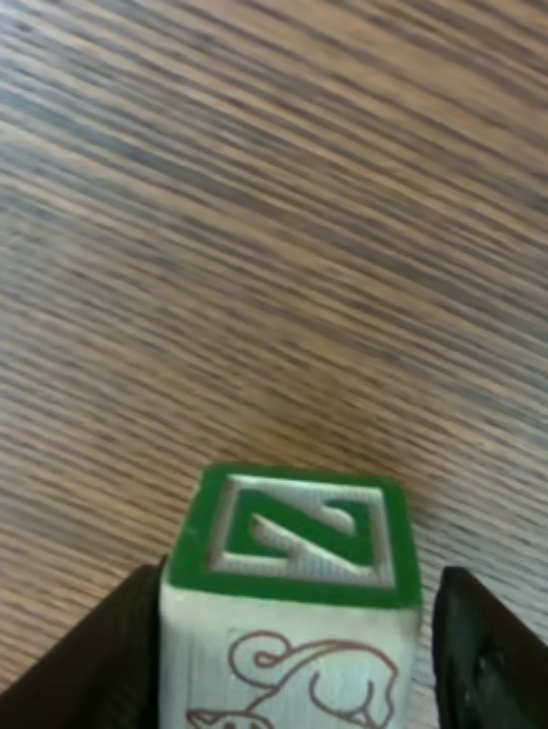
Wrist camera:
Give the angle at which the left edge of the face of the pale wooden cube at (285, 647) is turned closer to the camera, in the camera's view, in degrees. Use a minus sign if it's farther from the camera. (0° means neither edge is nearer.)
-4
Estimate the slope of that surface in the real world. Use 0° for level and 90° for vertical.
3 degrees
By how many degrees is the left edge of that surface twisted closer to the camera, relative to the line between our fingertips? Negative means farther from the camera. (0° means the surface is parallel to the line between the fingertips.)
-2
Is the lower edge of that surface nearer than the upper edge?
No
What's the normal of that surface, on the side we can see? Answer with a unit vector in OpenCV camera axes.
(-0.08, 0.27, -0.96)
